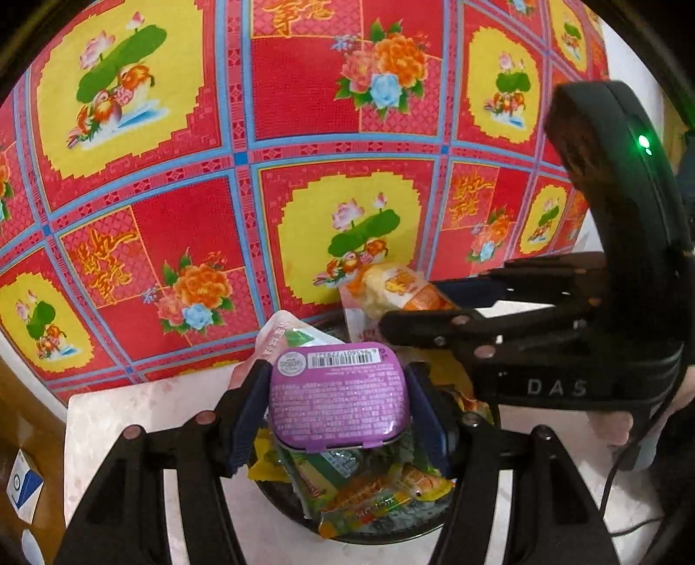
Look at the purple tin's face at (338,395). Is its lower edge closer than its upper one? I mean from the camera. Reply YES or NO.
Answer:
YES
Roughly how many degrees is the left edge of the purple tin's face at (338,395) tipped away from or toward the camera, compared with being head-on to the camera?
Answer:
2° toward.
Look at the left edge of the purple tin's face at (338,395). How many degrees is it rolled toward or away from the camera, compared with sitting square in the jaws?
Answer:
1° toward.
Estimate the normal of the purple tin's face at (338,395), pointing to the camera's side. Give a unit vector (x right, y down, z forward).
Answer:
[0.06, -0.67, -0.74]
